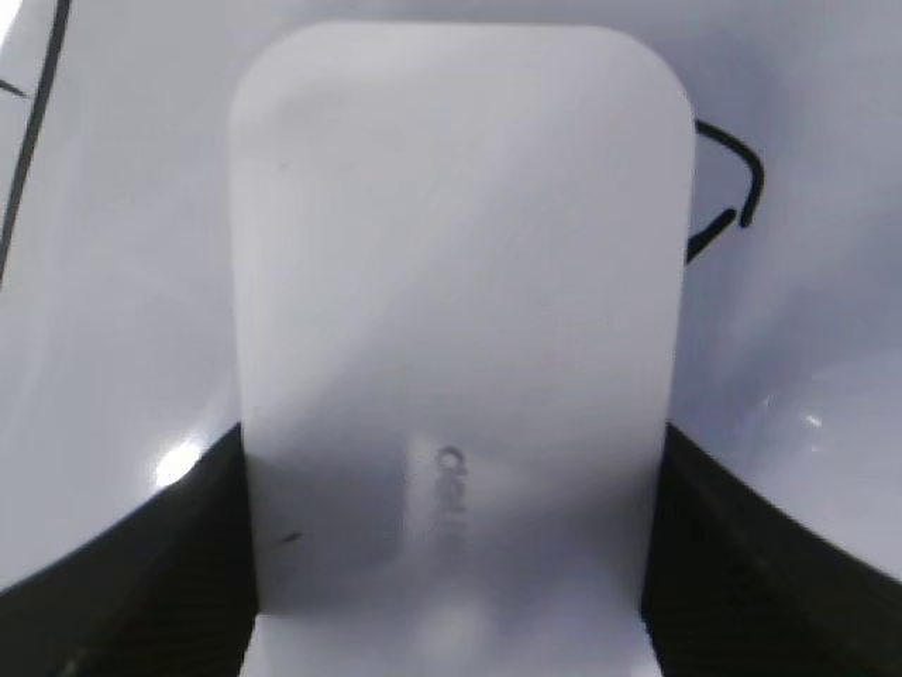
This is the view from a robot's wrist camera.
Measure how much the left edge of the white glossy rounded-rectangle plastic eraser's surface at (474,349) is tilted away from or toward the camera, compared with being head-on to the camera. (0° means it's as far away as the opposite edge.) toward by 2°
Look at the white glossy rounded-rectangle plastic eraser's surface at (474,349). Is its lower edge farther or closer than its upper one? farther
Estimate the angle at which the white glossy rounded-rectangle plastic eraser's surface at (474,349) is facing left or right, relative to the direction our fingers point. left by 2°
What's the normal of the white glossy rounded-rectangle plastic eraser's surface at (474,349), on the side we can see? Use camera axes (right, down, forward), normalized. x=0.00, y=0.33, z=-0.94
